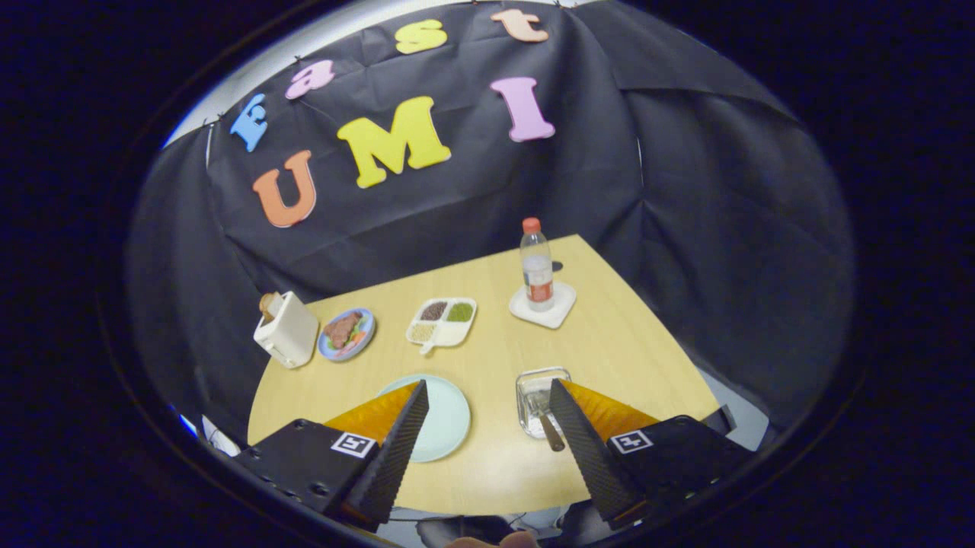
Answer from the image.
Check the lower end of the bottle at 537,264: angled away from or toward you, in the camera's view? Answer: away from me
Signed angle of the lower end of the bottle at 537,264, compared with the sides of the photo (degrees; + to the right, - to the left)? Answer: 8
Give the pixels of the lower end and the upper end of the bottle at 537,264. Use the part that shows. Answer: 542,311 and 530,217
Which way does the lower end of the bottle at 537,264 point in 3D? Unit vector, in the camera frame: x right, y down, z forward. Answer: [0.18, 0.91, 0.37]
